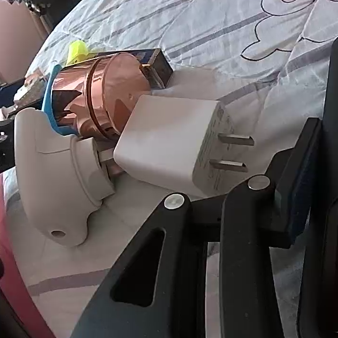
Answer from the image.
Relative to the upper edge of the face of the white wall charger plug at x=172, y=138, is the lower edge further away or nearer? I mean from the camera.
Nearer.
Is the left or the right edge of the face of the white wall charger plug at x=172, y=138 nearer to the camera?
Right.
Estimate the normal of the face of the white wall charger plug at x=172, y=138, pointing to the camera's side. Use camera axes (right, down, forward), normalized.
(-0.54, -0.42, -0.73)
